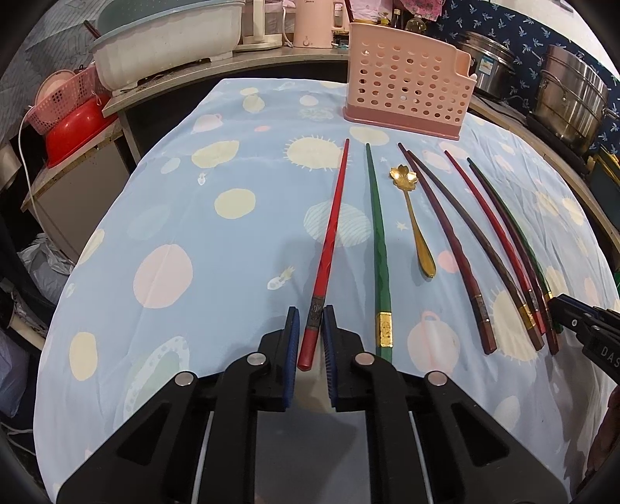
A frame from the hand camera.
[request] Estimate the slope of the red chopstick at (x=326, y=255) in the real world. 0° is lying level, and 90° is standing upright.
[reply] 0 deg
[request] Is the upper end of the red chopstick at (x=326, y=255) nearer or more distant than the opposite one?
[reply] More distant
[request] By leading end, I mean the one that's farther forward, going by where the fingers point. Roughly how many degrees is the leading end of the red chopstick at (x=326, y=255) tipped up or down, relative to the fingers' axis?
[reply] Up by 37 deg
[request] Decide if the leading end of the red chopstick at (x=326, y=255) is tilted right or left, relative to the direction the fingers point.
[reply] Right
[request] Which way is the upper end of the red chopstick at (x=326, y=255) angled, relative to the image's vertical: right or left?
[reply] Right
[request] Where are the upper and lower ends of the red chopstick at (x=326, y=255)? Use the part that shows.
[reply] (x=348, y=138) and (x=303, y=371)
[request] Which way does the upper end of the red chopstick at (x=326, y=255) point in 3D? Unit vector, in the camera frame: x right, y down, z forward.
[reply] x=0.19, y=-0.77, z=0.60
